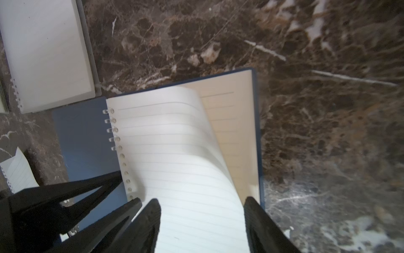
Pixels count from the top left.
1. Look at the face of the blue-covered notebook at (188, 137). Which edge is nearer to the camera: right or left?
Right.
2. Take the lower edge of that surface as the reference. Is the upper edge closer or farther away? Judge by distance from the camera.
Closer.
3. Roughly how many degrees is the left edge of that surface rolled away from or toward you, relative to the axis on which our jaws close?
Away by 20°.
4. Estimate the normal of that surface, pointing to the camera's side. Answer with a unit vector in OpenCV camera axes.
(-0.34, 0.19, -0.92)
